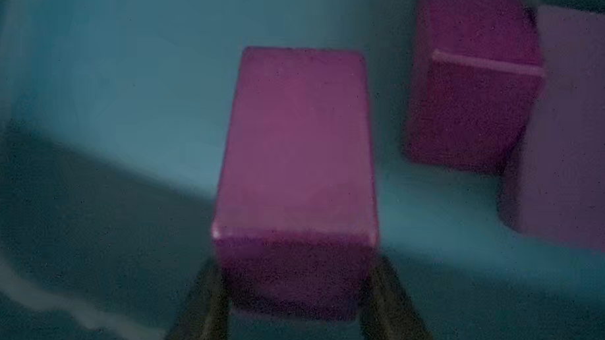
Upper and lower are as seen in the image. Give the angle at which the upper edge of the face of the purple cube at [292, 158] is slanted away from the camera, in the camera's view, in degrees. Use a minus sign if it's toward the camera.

28

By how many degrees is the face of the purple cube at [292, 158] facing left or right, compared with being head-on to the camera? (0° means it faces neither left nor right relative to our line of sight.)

3 degrees right.

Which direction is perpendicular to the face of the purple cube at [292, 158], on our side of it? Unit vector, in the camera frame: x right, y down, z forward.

(0.06, -0.45, -0.89)

